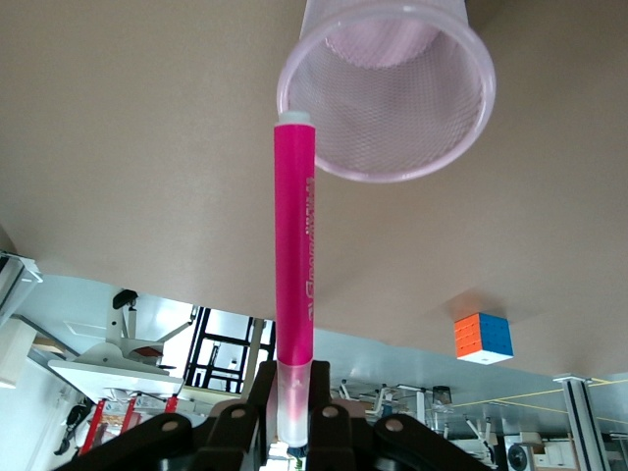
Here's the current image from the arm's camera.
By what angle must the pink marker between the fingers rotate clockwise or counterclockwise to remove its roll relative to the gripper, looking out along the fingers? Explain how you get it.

Ends: lower (292, 447); upper (294, 111)
Axis, upper to lower (right, down, forward): (-0.02, 0.98, 0.22)
Fingers: (0.01, -0.08, 1.00)
Result: Turn it 2 degrees counterclockwise.

